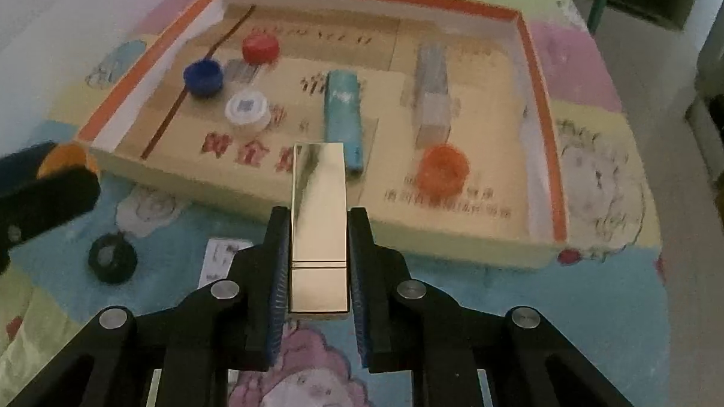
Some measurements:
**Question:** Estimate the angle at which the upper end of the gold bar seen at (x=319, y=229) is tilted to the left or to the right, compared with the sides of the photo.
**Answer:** 2 degrees right

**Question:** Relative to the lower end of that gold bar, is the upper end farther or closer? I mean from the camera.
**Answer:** Farther

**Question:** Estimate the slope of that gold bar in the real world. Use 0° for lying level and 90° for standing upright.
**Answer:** 13 degrees

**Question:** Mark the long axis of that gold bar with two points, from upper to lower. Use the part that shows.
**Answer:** (x=323, y=142) and (x=315, y=315)

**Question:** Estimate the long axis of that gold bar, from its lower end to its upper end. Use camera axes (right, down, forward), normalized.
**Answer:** x=0.00, y=-0.95, z=0.30

